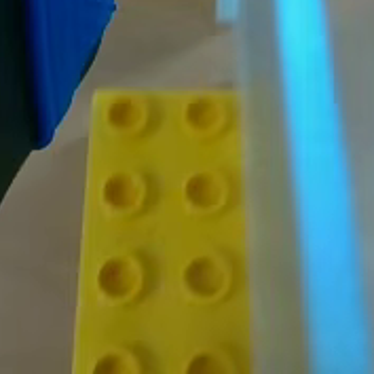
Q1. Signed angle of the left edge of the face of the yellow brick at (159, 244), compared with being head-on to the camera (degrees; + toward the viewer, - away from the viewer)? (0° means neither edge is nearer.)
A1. -2

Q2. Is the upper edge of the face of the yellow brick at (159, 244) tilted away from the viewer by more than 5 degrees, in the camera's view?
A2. yes

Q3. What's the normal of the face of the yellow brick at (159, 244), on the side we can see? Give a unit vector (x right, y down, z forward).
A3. (-0.01, -0.38, -0.93)

